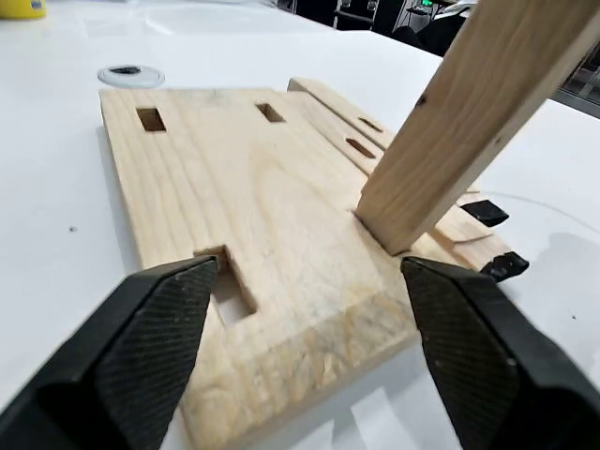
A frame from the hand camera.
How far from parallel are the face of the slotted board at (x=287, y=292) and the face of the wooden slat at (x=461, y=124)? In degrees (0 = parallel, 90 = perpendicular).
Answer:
83°.
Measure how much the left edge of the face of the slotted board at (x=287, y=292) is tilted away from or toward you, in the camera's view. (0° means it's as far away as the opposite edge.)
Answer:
14° toward.
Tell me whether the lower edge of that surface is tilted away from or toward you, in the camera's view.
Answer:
Toward.
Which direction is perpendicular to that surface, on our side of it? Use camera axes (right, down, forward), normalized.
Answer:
[0.24, -0.70, -0.67]
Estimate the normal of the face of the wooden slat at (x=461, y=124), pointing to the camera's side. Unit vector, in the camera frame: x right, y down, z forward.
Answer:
[-0.78, 0.15, -0.61]
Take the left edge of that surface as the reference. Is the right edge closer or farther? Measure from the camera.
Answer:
Closer.
